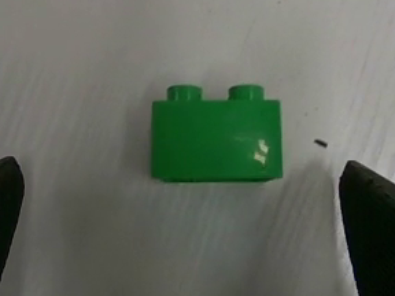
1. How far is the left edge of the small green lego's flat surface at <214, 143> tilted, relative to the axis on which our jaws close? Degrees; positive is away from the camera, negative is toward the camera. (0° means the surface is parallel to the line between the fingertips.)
-1
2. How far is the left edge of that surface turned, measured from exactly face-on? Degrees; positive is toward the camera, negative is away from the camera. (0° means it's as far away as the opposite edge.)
3
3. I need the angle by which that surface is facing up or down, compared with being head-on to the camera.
4 degrees up
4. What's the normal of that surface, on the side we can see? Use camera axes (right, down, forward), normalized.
[0.02, -0.06, -1.00]
